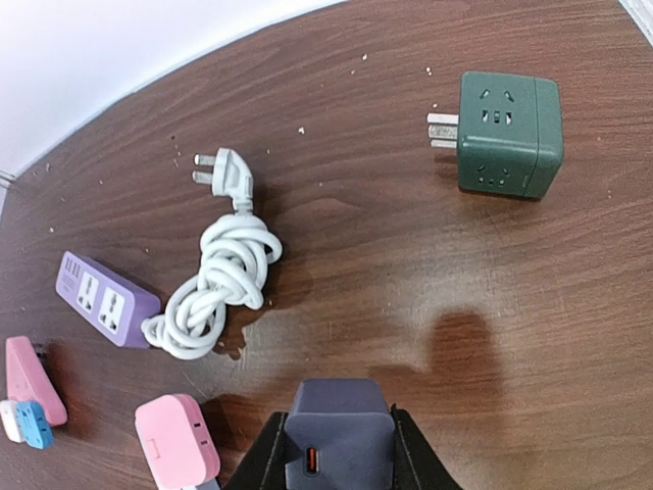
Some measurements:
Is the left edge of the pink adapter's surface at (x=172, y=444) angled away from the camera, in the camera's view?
yes

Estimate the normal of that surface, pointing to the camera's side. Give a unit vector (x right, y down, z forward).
[-0.35, -0.27, -0.90]

